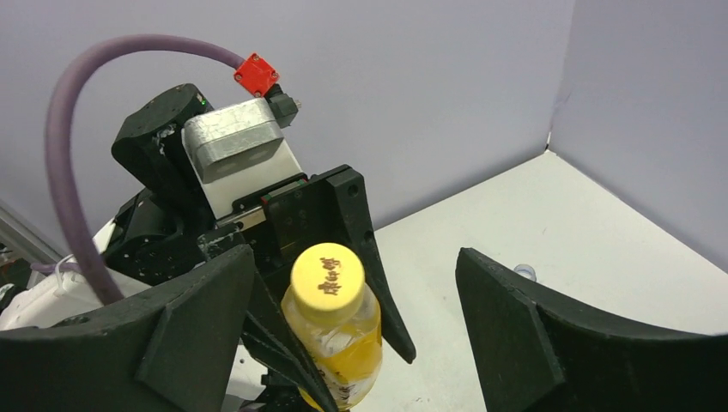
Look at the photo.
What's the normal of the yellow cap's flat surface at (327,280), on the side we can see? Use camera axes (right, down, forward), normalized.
(0.05, -0.53, -0.85)
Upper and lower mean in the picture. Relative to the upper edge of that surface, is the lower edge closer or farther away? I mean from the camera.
closer
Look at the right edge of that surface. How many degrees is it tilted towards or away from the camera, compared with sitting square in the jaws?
away from the camera by 2°
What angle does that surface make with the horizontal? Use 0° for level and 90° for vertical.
17°
